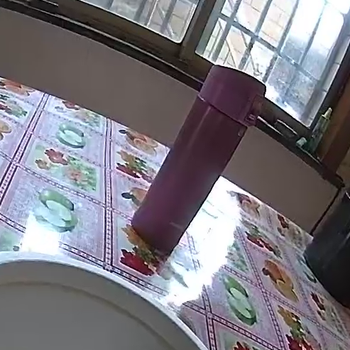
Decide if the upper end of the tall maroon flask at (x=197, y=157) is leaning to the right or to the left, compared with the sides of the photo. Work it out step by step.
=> Ends: upper (x=244, y=70); lower (x=145, y=242)
Result: Right
